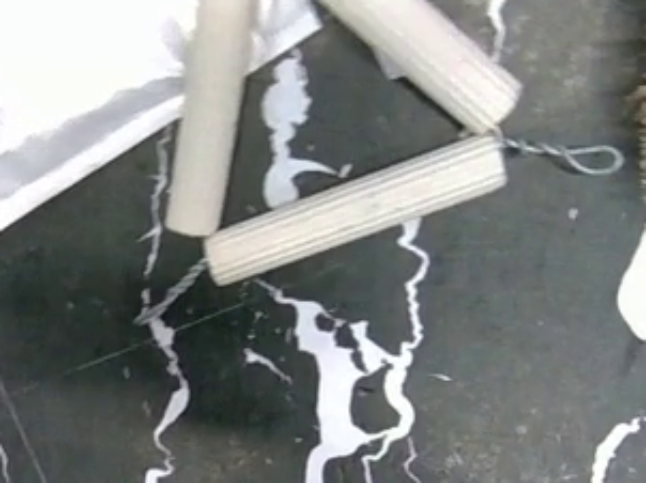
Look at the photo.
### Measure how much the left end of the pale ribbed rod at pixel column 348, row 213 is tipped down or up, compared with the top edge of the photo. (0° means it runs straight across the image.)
down by 20°

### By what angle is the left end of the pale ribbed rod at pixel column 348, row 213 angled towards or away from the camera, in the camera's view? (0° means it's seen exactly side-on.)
away by 2°

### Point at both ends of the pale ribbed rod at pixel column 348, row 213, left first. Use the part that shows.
column 207, row 262 and column 503, row 157

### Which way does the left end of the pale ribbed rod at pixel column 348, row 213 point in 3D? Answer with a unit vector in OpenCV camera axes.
(-0.95, 0.31, 0.06)

